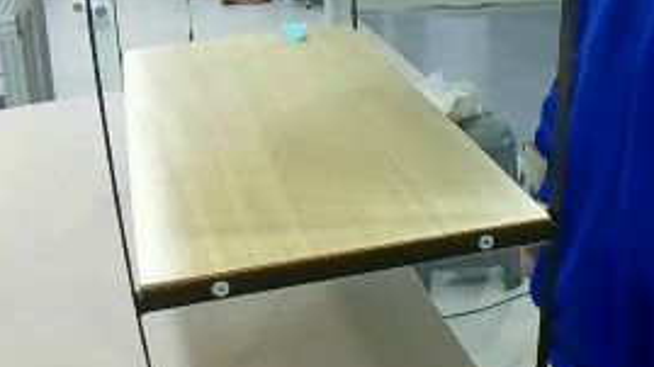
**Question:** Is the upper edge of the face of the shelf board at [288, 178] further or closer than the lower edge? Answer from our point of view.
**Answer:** Further

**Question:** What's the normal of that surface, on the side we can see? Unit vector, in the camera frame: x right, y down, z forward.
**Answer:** (-0.05, -0.91, -0.42)

